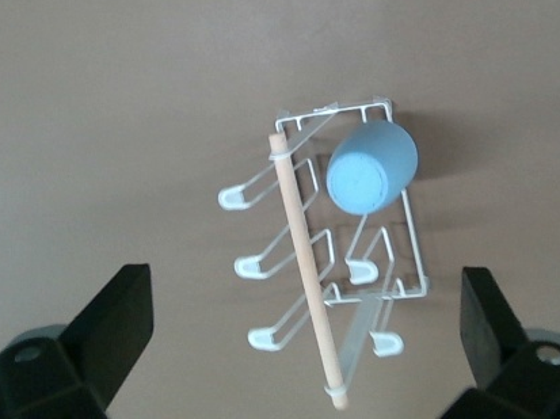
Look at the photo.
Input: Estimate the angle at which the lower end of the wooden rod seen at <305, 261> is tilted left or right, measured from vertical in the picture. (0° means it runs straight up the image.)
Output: right by 13°
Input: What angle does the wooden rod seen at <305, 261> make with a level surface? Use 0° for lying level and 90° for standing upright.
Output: 0°
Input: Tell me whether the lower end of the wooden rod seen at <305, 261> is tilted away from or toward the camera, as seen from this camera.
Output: away from the camera
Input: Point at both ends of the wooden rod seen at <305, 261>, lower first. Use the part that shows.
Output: <341, 410> and <274, 129>
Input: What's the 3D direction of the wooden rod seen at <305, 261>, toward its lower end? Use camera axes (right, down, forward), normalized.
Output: x=0.24, y=0.92, z=0.30
